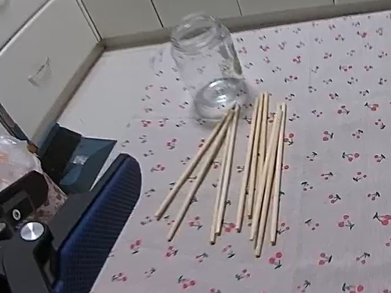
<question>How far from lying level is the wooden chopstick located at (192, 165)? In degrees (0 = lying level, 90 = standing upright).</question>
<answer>2°</answer>
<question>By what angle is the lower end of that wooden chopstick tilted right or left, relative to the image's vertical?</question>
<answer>35° left</answer>
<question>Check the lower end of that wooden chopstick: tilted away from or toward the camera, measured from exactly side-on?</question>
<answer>toward the camera</answer>
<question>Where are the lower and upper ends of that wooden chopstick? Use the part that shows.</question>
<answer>(155, 218) and (230, 111)</answer>
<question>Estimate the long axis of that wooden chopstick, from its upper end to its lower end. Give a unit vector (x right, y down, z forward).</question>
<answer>[-0.54, 0.73, -0.42]</answer>
